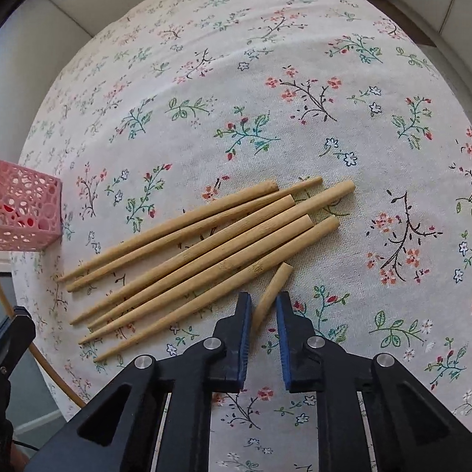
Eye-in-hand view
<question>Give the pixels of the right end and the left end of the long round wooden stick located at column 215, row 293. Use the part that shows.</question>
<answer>column 337, row 219 and column 93, row 361</answer>
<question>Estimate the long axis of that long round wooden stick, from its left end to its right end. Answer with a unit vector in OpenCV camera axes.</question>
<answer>x=0.82, y=-0.53, z=-0.22</answer>
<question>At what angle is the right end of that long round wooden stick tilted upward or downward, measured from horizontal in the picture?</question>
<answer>Upward by 30°</answer>
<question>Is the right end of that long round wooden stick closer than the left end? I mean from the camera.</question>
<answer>Yes</answer>
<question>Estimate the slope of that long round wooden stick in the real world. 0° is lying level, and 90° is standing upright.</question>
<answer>0°</answer>
